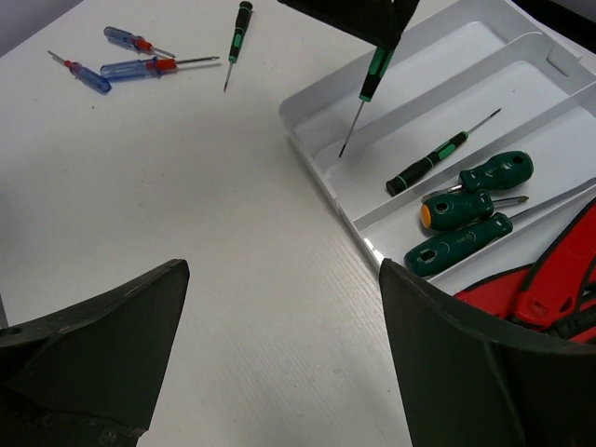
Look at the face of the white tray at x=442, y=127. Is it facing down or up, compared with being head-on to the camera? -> up
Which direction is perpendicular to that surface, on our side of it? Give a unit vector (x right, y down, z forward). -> x=-0.22, y=-0.37, z=-0.90
